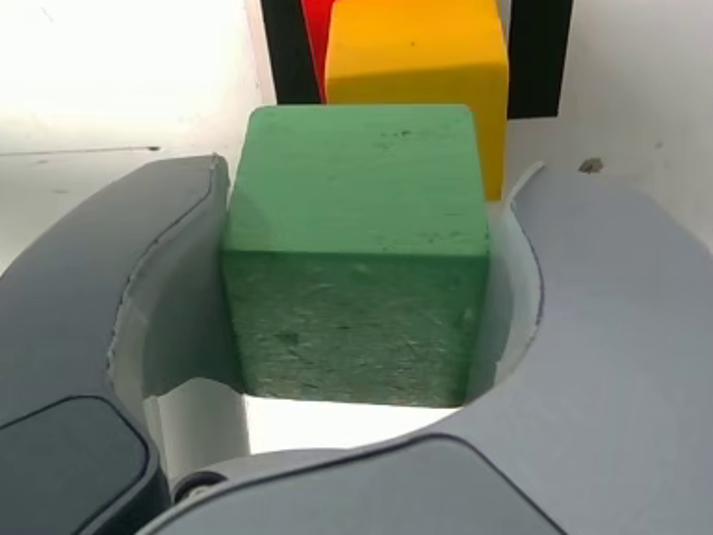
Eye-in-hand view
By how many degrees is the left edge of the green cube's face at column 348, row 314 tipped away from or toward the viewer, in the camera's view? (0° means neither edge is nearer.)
5 degrees away
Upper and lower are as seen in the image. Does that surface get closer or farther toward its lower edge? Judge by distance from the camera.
Farther
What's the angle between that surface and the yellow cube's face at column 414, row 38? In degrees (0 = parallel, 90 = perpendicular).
82 degrees
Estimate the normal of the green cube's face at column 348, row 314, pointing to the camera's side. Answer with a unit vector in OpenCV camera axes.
x=-0.05, y=0.66, z=-0.75
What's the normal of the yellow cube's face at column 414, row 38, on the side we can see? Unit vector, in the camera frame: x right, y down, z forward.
x=-0.10, y=-0.66, z=-0.75
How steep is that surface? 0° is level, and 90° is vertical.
87 degrees
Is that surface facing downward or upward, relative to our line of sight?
Up
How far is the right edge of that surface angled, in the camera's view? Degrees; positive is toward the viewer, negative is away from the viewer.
8
